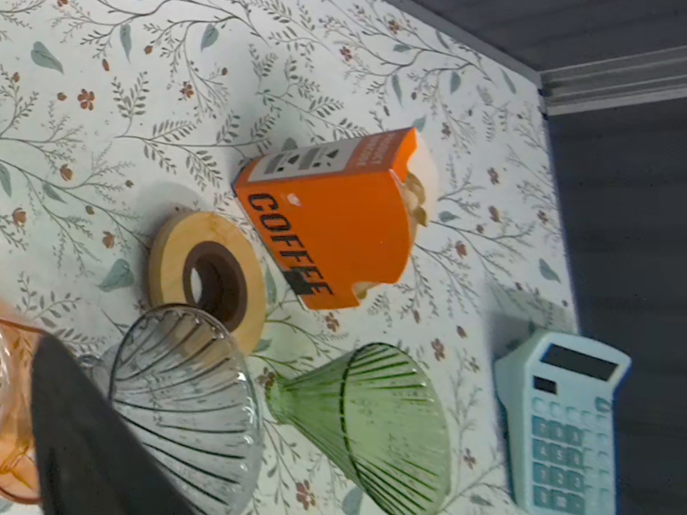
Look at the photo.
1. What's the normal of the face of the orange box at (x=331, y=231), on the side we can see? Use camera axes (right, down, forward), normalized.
x=-0.36, y=0.61, z=-0.71
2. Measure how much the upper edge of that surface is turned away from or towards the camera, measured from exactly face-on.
39 degrees towards.
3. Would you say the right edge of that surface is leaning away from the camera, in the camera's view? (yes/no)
No.
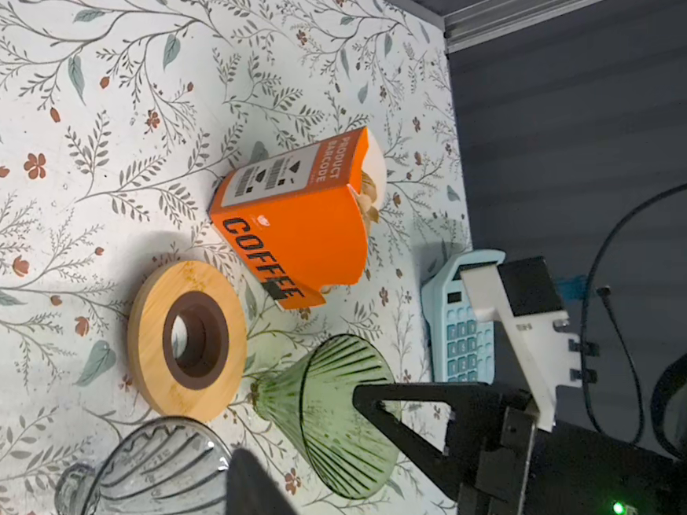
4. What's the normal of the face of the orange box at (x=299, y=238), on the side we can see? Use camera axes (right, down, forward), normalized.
x=-0.26, y=0.75, z=-0.61
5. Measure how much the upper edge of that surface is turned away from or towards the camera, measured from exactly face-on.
50 degrees towards.
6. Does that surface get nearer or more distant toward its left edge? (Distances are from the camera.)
More distant.
